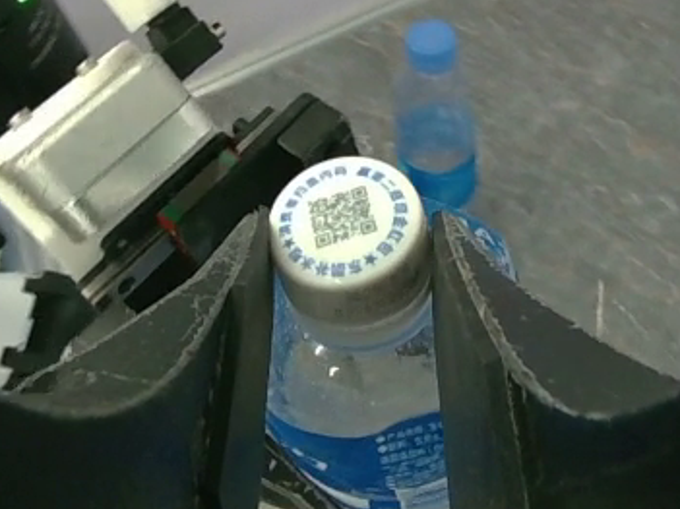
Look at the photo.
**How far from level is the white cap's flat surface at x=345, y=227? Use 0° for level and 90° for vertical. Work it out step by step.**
Normal (right, down, forward): (-0.19, -0.53, -0.83)
Up: (-0.14, -0.43, -0.89)
Result: 7 degrees.

